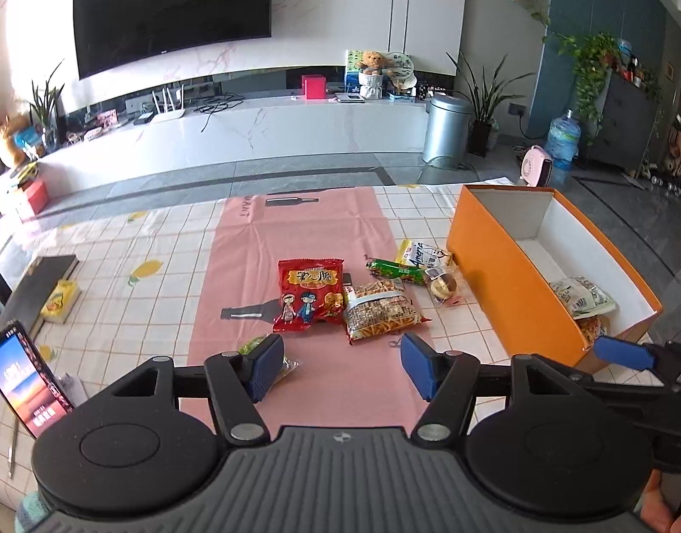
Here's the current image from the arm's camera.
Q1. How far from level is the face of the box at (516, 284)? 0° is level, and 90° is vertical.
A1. 90°

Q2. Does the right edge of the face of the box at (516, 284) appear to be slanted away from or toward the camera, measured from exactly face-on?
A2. toward

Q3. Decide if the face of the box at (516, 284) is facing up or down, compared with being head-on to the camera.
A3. down

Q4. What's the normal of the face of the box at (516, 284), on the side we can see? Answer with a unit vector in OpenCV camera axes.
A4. (-0.98, 0.09, -0.16)

